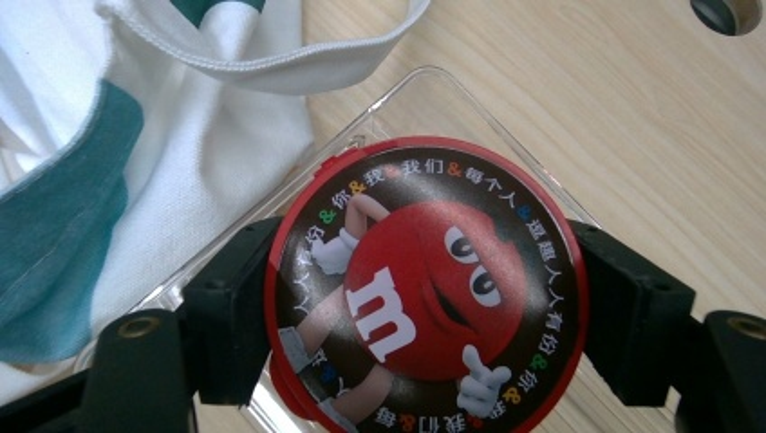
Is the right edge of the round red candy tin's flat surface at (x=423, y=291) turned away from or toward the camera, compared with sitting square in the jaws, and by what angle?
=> 2 degrees toward the camera
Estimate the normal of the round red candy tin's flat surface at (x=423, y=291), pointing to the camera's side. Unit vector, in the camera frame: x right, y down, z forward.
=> (-0.02, -0.08, -1.00)
